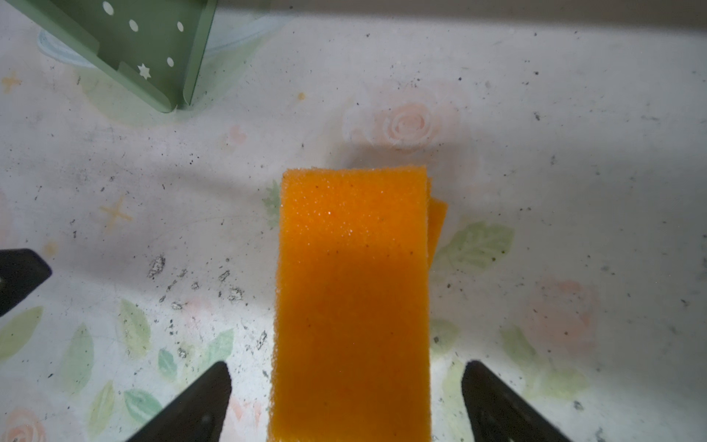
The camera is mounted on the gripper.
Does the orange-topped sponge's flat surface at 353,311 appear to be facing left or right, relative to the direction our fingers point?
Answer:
Left.
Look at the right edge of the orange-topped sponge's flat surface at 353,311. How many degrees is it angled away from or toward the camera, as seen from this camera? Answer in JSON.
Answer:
{"direction": "toward", "degrees": 7}
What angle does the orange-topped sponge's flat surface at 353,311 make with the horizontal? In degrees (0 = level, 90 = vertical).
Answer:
1 degree.
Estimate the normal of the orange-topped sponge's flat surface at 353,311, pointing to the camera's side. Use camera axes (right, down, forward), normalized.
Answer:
x=-0.11, y=-0.18, z=-0.98
